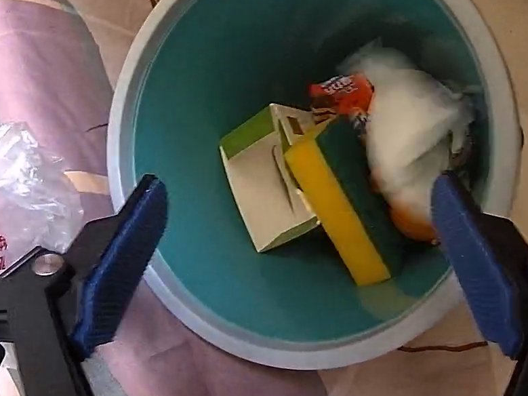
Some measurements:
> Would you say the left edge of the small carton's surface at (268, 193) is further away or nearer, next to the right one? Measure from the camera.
further away
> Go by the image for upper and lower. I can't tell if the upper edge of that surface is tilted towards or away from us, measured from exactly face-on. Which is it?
towards us
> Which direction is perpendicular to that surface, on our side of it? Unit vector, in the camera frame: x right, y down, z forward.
x=-0.49, y=0.22, z=-0.84
